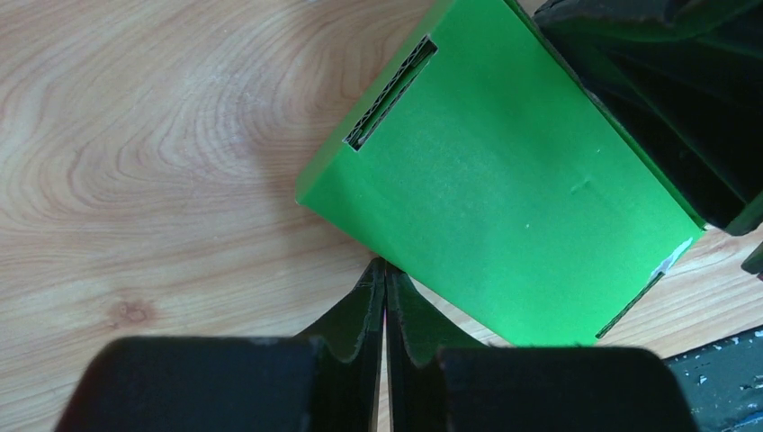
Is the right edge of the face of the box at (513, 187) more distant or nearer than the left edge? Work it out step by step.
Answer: Normal (right, down, forward): (0.12, 0.33, -0.94)
Result: more distant
